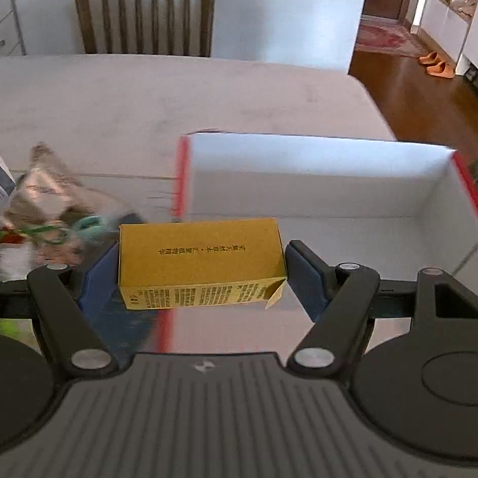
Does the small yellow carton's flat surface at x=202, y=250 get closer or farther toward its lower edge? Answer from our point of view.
Closer.

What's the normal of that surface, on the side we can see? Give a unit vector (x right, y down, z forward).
(0.13, -0.47, -0.87)

